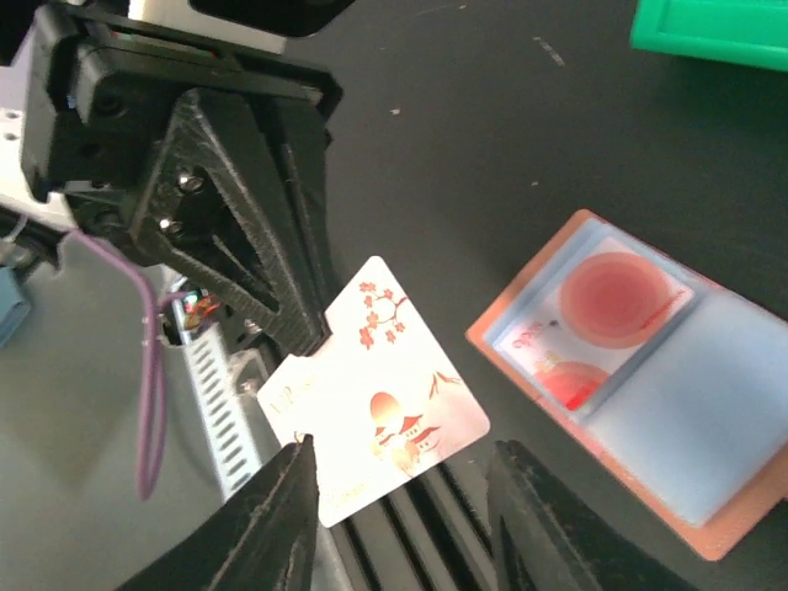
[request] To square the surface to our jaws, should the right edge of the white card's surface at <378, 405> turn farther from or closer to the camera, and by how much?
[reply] Turn it farther from the camera by 41 degrees
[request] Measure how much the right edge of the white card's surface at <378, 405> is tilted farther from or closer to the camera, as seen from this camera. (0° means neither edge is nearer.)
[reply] Closer by 44 degrees
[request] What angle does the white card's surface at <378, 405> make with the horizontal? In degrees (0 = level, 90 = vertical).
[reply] 21 degrees
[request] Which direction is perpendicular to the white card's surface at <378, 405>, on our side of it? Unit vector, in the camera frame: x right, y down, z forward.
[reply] x=-0.67, y=-0.06, z=-0.74
